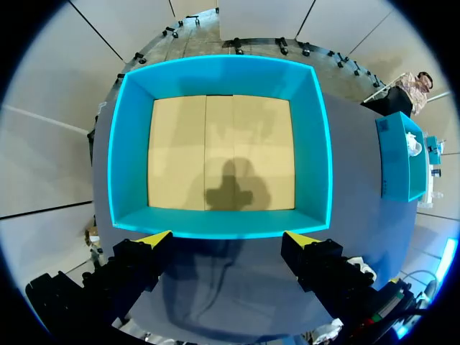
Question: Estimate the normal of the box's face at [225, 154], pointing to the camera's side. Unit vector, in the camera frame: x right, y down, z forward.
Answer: [0.02, -0.03, -1.00]

